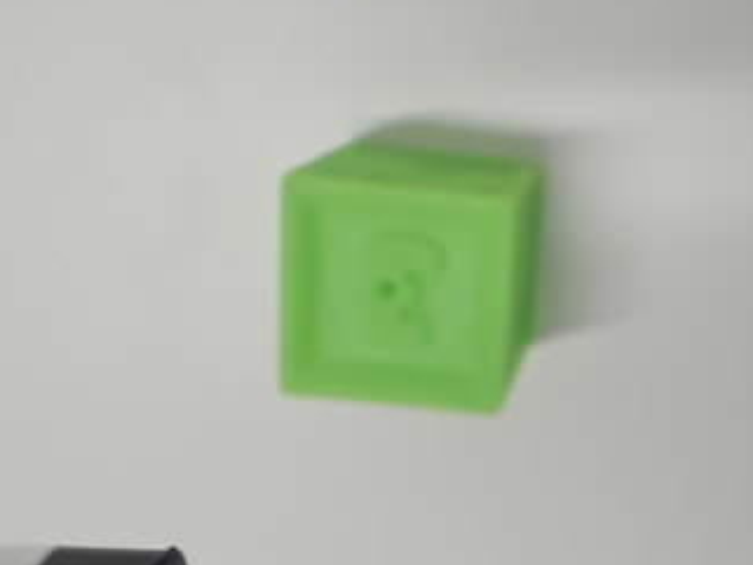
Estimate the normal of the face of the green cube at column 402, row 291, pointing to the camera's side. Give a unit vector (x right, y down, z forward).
x=-0.26, y=0.26, z=-0.93
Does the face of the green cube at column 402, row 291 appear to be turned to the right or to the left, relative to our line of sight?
left
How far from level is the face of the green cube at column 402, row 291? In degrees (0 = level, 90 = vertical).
1 deg
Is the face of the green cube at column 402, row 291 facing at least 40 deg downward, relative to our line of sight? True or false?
false
